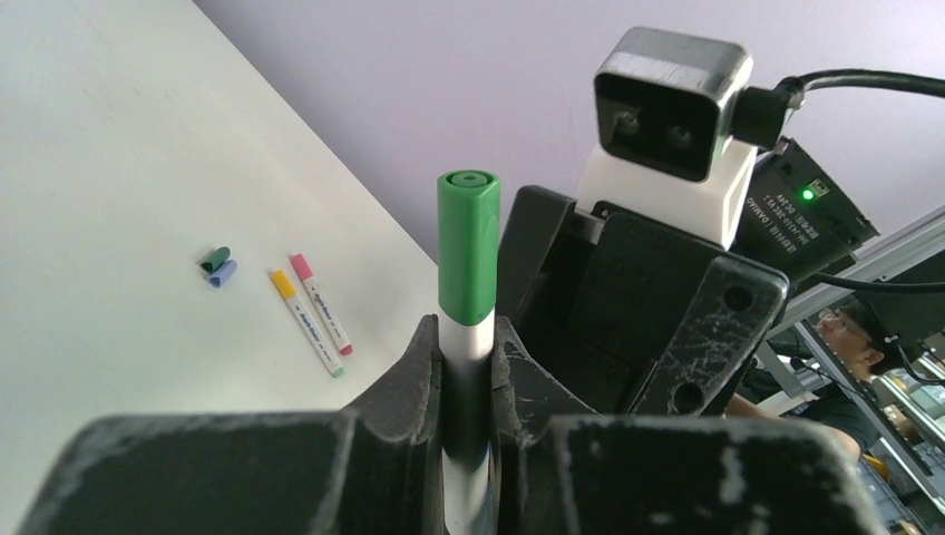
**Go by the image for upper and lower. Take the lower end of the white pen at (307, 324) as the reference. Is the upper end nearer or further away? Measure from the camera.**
further away

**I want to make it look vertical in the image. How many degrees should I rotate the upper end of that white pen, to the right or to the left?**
turn it to the right by 31 degrees

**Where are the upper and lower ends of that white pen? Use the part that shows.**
(275, 271) and (339, 376)

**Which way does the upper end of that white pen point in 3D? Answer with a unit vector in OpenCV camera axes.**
x=-0.56, y=-0.81, z=0.17

